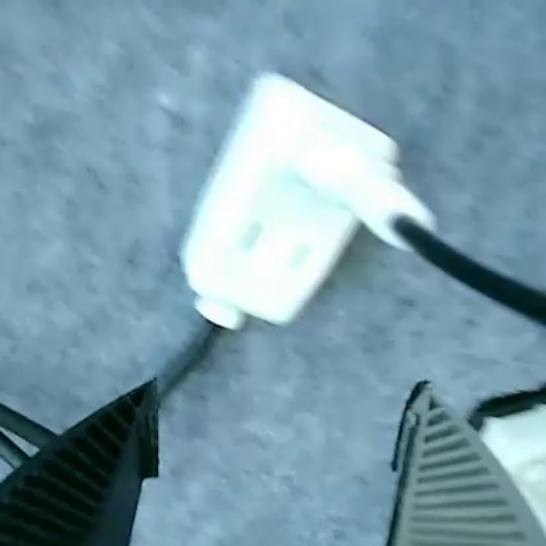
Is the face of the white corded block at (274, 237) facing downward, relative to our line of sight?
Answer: yes
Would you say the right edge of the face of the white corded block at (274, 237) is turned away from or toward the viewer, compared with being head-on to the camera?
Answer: away from the viewer
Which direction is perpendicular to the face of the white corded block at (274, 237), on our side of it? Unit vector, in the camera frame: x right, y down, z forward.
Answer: x=0.18, y=0.45, z=-0.87
